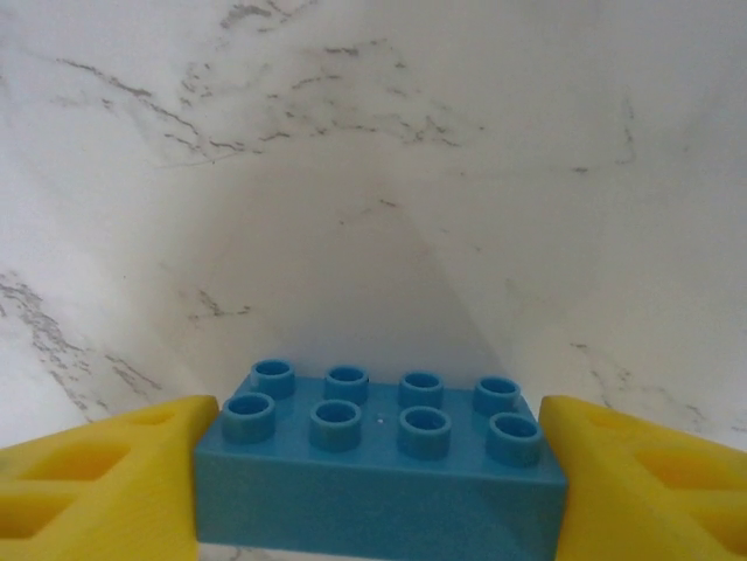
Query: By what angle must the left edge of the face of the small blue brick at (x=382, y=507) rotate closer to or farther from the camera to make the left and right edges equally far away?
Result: Turn it 3° closer to the camera
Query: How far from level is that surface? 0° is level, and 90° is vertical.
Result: 4°
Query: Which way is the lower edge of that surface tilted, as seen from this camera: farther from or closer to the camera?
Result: Farther from the camera
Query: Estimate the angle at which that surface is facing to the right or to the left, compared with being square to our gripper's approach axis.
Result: 2° to the left
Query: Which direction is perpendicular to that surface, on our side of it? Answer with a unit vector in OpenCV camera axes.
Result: (-0.05, 0.18, -0.98)
